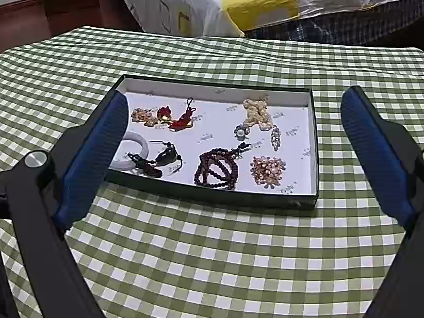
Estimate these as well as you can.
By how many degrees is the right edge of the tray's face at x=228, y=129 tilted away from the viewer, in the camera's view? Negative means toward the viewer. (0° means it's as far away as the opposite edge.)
-2

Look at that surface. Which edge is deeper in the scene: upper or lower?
Upper

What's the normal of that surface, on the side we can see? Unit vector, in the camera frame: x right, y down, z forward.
(-0.05, -0.65, -0.76)

